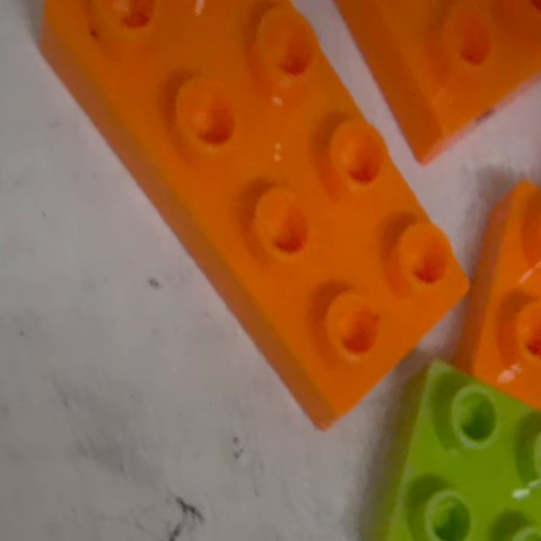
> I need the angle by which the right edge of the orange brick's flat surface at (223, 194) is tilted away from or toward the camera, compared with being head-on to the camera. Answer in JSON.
{"direction": "away", "degrees": 15}
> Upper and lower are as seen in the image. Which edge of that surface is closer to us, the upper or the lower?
lower
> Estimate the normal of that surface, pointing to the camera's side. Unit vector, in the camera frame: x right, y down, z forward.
[0.28, -0.36, -0.89]
